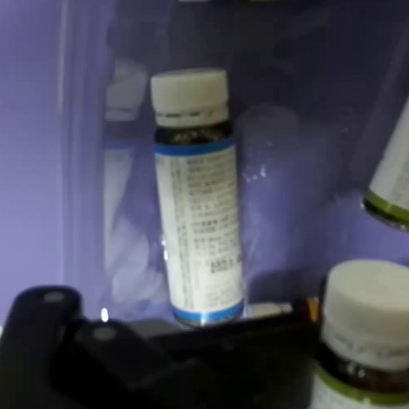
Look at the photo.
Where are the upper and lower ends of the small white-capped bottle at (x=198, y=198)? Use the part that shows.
(x=190, y=69) and (x=207, y=325)
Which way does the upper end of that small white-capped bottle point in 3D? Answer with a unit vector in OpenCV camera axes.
[-0.06, -0.95, -0.29]
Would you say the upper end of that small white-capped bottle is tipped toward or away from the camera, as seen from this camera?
Toward the camera.
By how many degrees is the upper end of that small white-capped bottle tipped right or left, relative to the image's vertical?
4° left.
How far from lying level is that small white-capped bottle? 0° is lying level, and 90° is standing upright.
1°.
